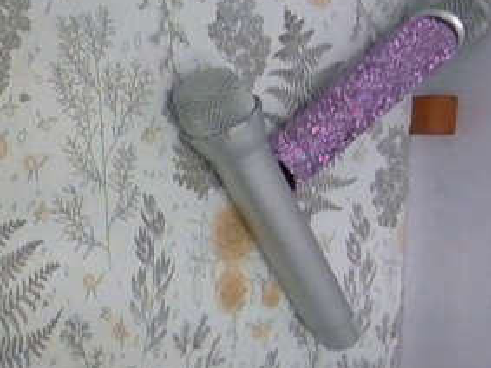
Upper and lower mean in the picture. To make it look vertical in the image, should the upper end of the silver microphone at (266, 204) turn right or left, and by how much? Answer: Turn it 28° right
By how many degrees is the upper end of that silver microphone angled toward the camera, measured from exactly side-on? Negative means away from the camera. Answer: 36
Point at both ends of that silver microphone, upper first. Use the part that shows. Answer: (194, 70) and (343, 349)
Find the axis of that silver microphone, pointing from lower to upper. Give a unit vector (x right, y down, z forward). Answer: x=-0.36, y=-0.76, z=-0.54
